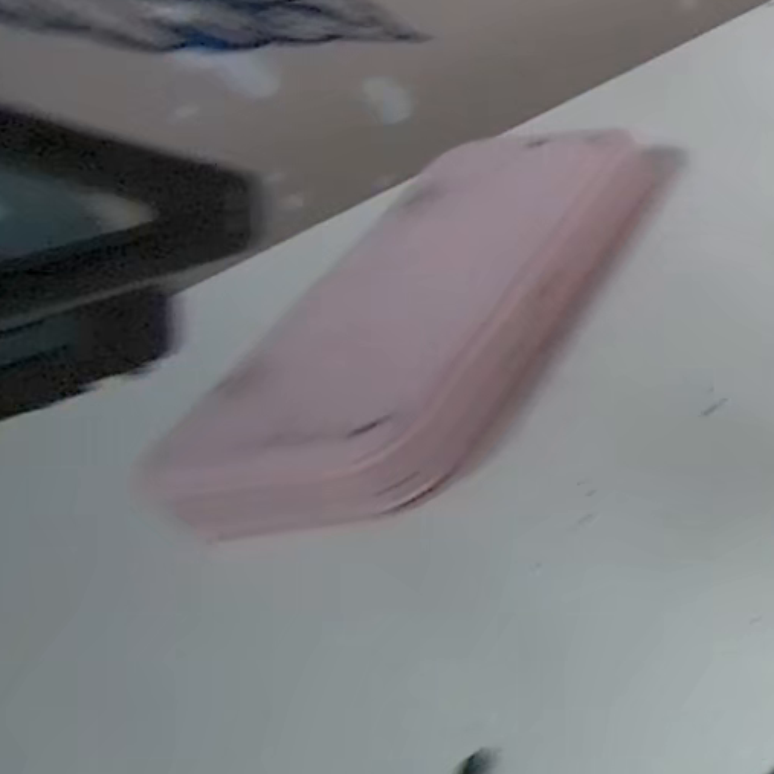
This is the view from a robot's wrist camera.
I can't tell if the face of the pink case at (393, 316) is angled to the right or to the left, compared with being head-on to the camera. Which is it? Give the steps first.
Normal (right, down, forward): x=-0.44, y=-0.71, z=-0.55
Result: to the left
